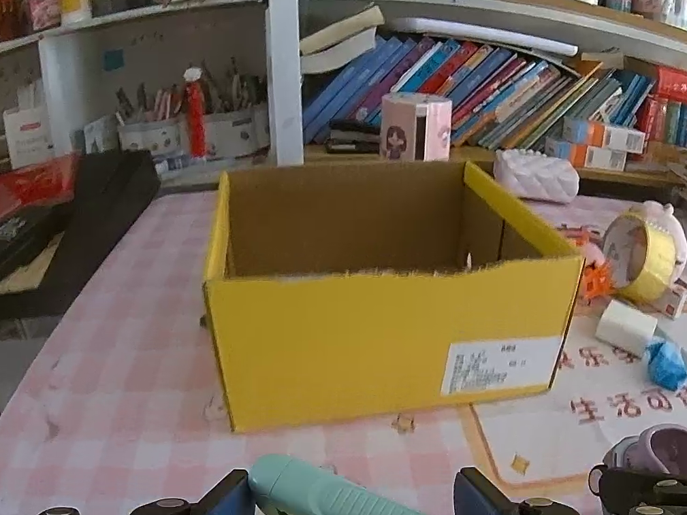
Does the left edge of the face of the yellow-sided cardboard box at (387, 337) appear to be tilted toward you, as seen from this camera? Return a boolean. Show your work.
Normal (right, down, forward): (0.16, 0.45, -0.88)
Result: true
